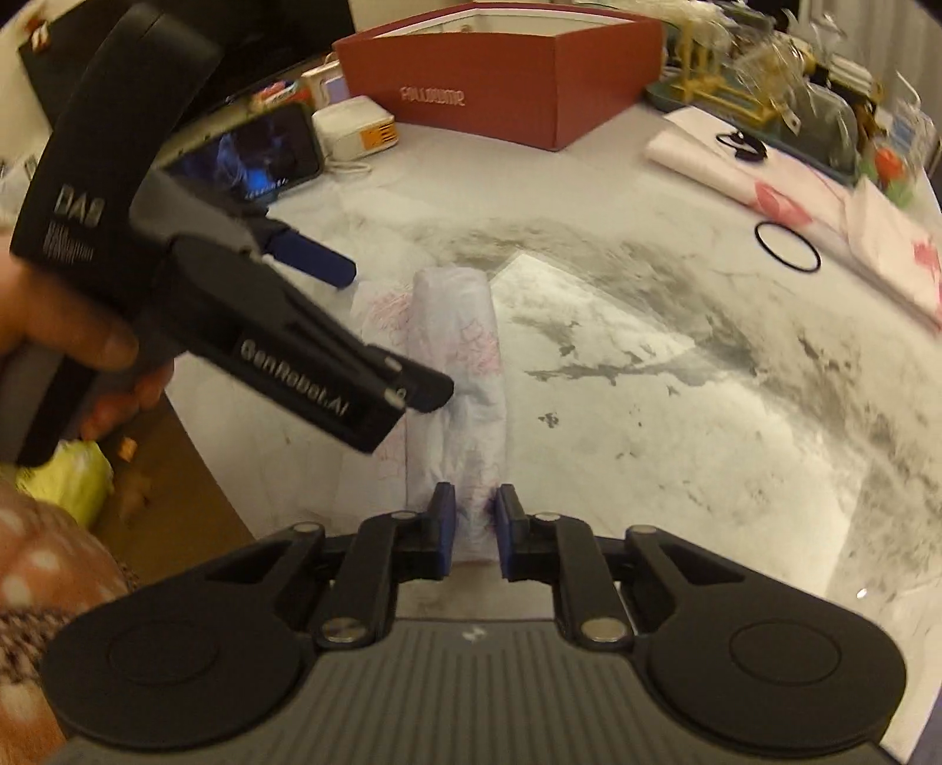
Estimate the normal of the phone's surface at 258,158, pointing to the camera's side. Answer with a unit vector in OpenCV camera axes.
x=0.23, y=0.54, z=-0.81

